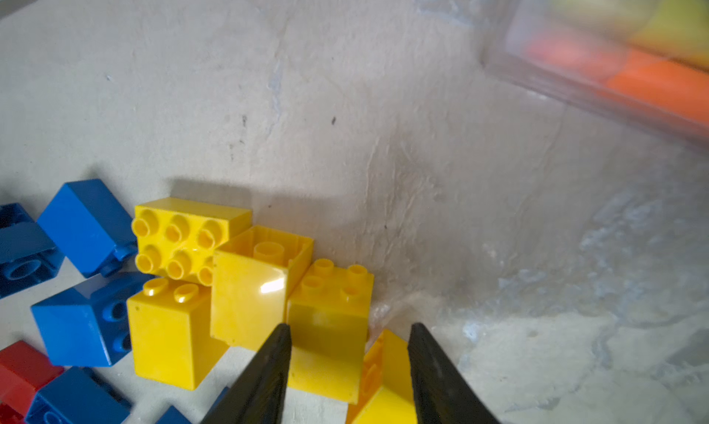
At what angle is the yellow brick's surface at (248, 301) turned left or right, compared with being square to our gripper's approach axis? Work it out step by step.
Normal (right, down, forward): [-0.19, 0.18, -0.97]
Fingers: [-0.02, -0.49, 0.87]
Result: left by 13 degrees
